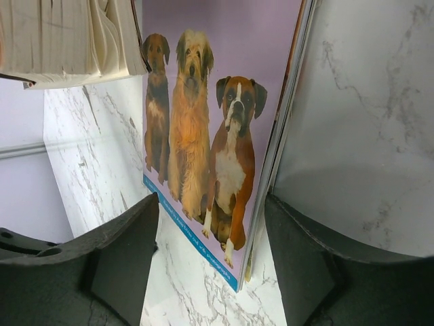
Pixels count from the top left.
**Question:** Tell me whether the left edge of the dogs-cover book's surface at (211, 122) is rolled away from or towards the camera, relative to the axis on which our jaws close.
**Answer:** away

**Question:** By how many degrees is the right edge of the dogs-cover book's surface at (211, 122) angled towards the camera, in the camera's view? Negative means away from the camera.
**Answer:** 54

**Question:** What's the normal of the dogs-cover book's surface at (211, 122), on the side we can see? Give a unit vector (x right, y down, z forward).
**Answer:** [-0.79, 0.16, -0.59]

